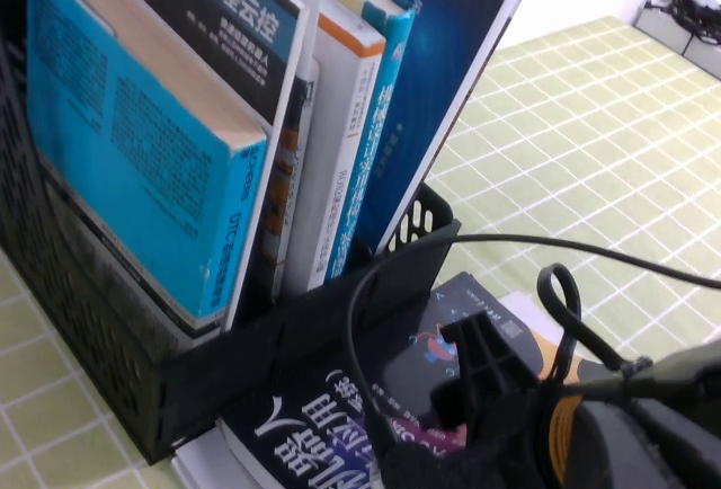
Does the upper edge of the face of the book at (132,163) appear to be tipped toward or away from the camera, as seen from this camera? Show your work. Normal (right, down, forward): x=-0.68, y=0.31, z=-0.66
Result: Toward.
